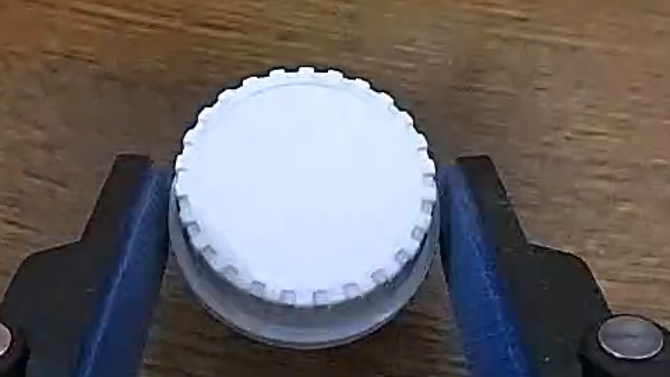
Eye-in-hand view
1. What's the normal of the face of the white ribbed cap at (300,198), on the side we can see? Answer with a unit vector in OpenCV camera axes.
[0.00, -0.43, -0.90]
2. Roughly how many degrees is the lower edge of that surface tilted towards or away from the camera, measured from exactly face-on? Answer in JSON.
{"direction": "towards", "degrees": 25}
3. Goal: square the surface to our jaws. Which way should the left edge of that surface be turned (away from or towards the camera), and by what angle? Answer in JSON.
{"turn": "towards", "degrees": 2}
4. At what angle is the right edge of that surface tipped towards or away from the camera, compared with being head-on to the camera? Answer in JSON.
{"direction": "towards", "degrees": 2}
